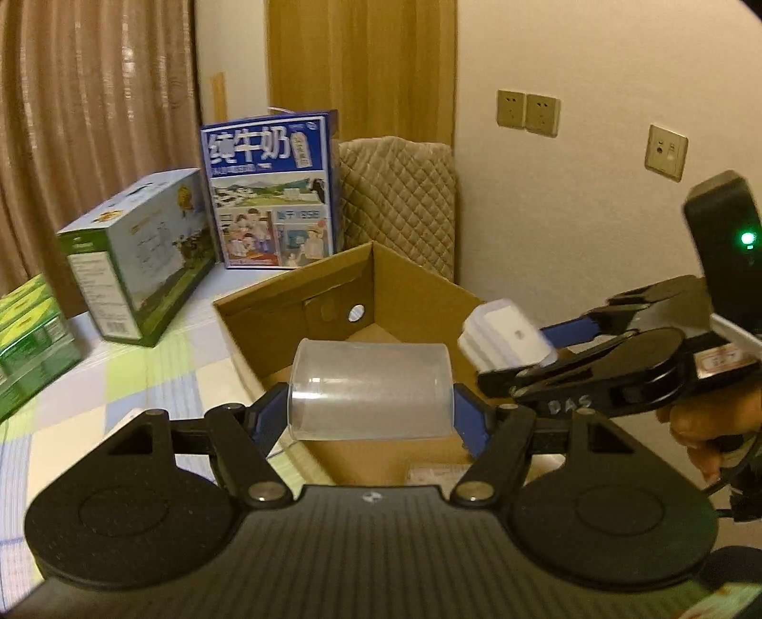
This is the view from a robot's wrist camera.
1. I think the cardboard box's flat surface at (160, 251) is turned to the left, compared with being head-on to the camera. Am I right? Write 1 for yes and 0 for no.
0
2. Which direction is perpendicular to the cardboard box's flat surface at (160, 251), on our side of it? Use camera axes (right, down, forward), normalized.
[1.00, 0.03, -0.04]
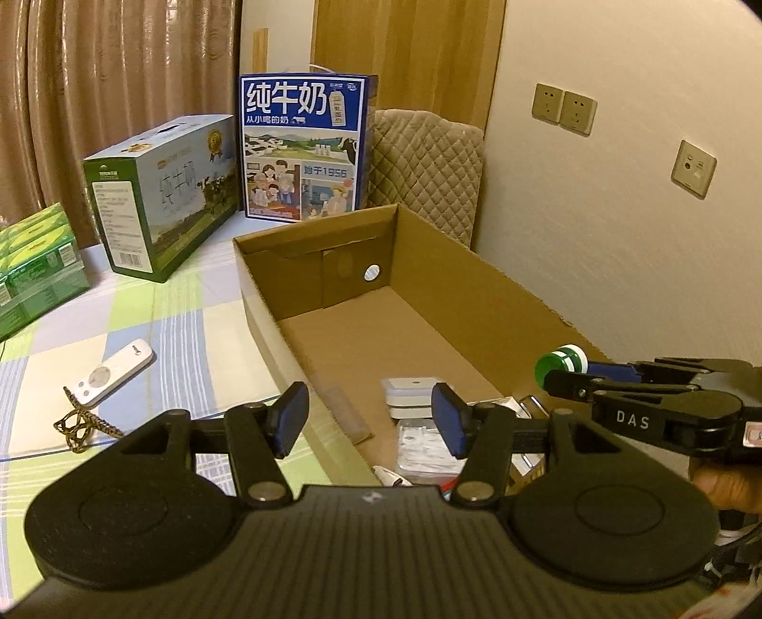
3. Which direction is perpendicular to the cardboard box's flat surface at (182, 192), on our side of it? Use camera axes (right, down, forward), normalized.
[0.98, 0.17, -0.05]
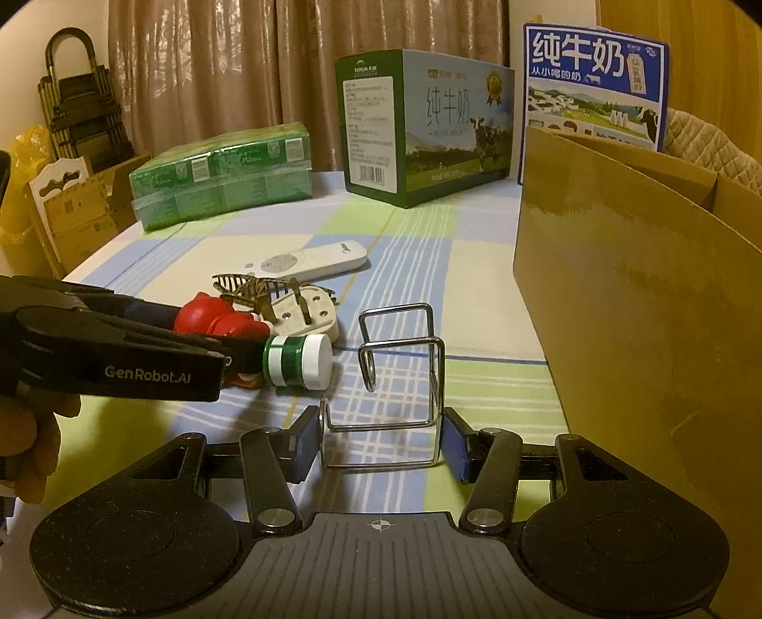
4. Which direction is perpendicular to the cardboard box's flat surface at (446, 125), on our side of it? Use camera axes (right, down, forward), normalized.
[0.68, 0.40, -0.62]
